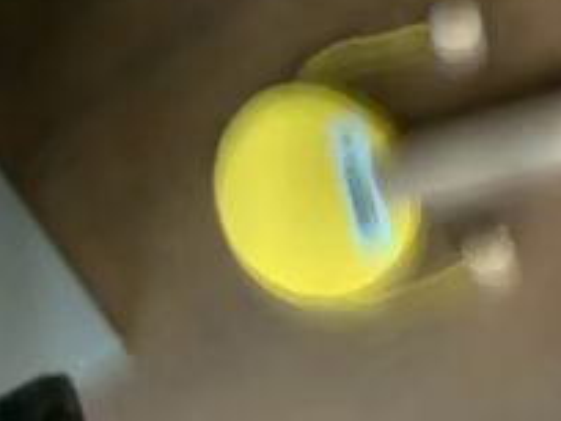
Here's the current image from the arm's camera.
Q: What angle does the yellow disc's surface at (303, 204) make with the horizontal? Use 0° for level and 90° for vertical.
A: 2°
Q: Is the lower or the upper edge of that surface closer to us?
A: Upper
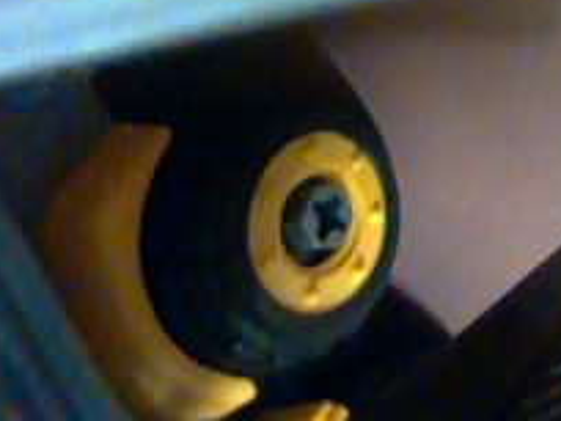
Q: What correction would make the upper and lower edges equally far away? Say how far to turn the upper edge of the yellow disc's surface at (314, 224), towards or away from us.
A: Turn it 1° towards us
